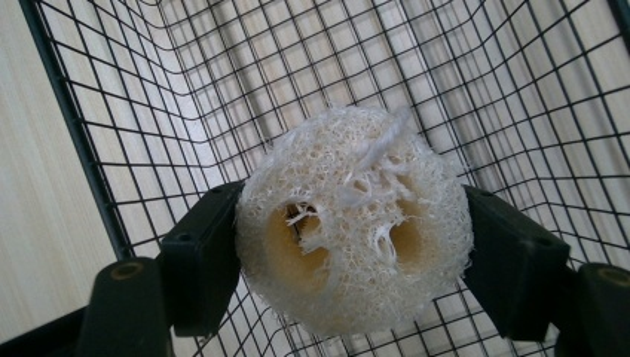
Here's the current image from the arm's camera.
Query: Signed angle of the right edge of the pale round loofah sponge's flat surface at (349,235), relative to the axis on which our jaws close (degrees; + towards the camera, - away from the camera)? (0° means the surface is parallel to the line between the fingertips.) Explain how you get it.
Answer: Normal (right, down, forward): [-0.04, 0.20, -0.98]
Line between the fingertips: [1.00, 0.01, 0.01]
Result: 3
